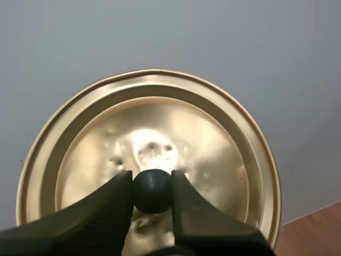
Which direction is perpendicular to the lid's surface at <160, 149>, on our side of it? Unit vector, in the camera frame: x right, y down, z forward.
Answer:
x=0.02, y=-0.16, z=-0.99
